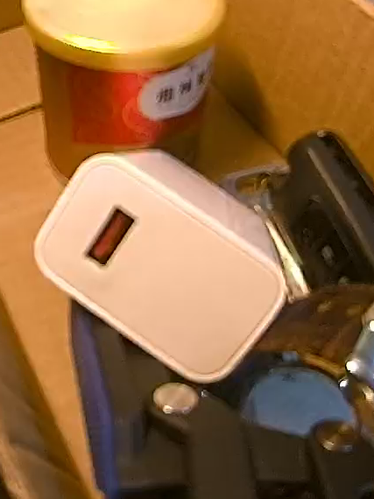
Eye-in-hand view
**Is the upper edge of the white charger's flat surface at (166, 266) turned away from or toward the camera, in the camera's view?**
toward the camera

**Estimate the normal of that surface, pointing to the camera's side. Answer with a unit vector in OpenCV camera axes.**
[-0.13, 0.23, -0.97]

